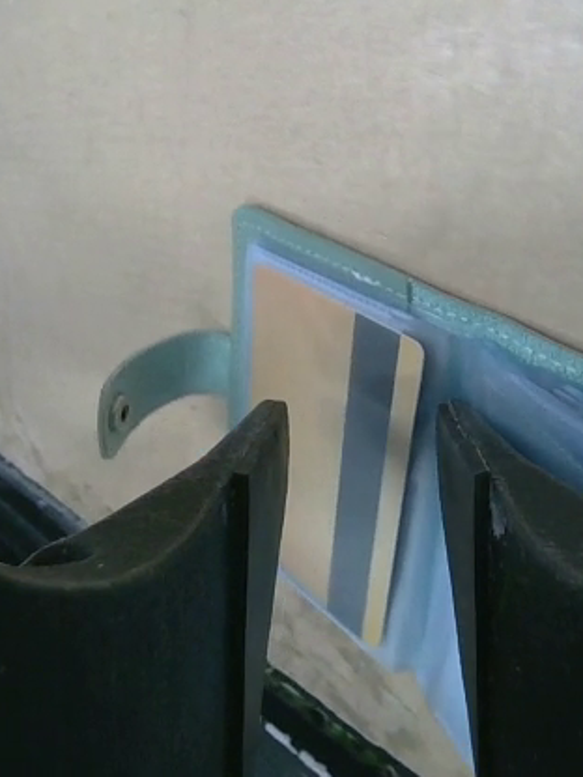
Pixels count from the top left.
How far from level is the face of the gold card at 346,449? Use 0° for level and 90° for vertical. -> 0 degrees
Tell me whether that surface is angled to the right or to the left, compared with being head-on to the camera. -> To the left
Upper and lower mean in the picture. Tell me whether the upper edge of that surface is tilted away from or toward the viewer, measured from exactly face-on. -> Toward the viewer
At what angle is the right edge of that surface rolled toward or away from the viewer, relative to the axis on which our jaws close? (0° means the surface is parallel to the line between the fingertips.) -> Toward the viewer by 43 degrees
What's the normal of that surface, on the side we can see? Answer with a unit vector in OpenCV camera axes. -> [-0.75, 0.34, -0.57]
